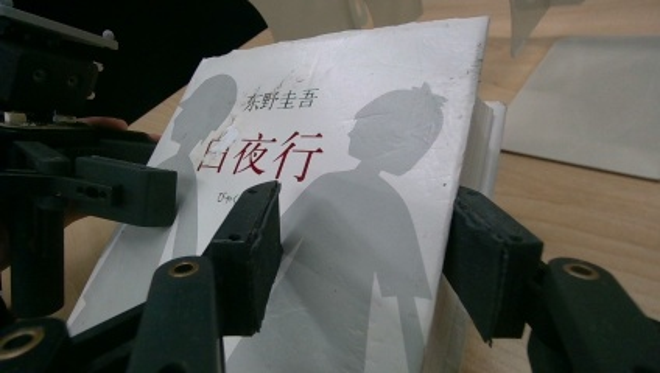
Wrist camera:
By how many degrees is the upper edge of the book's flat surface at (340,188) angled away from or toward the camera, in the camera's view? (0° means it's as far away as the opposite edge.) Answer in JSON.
{"direction": "away", "degrees": 26}
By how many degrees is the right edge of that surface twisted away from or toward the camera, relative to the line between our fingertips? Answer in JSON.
{"direction": "toward", "degrees": 27}
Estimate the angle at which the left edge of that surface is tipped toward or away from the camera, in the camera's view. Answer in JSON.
{"direction": "away", "degrees": 27}
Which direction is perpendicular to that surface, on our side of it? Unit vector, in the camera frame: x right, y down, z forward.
[-0.44, -0.41, -0.80]
